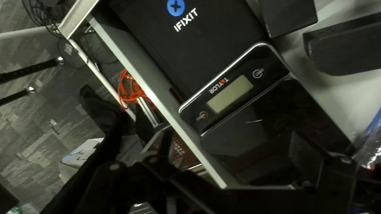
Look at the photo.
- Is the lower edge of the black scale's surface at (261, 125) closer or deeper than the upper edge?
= deeper
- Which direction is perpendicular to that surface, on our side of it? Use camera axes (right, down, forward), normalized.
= [-0.25, 0.42, -0.88]
